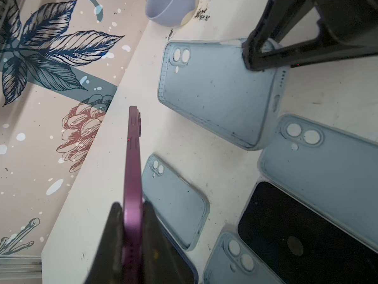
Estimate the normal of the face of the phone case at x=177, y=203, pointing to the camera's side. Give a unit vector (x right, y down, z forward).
x=-0.64, y=-0.21, z=-0.74
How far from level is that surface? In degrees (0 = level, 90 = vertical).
0 degrees
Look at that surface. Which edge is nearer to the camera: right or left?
right
